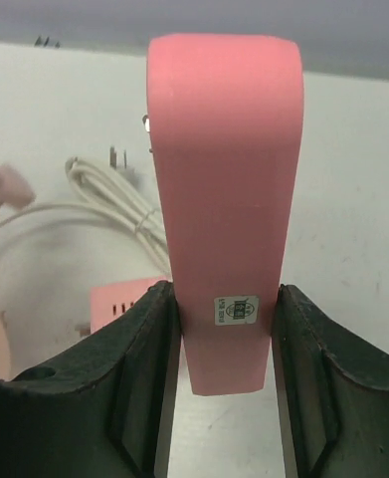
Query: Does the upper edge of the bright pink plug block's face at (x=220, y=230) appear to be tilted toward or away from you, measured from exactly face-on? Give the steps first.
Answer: Normal (right, down, forward): [-0.01, 0.77, -0.63]
Result: toward me
